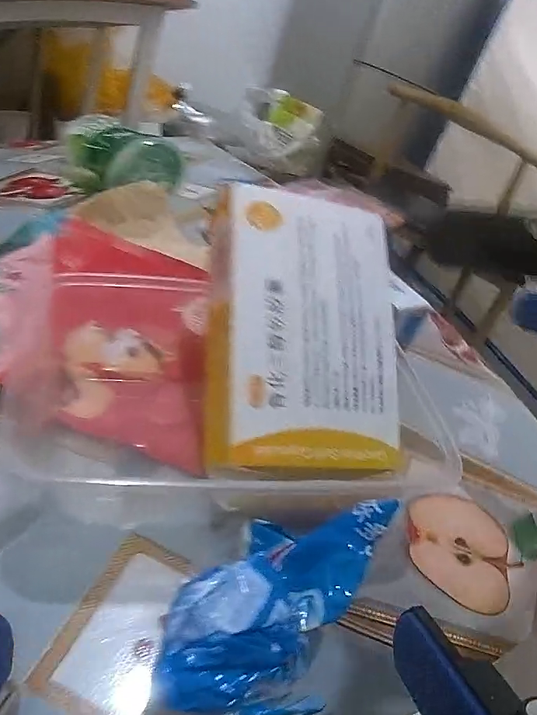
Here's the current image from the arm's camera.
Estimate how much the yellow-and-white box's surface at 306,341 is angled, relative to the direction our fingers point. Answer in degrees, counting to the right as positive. 13
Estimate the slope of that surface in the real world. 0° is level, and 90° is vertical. 38 degrees
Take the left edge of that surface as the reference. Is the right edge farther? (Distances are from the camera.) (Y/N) Y
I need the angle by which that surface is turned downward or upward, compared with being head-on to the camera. upward by 18 degrees
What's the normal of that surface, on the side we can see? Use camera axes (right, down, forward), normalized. x=0.35, y=-0.25, z=-0.90
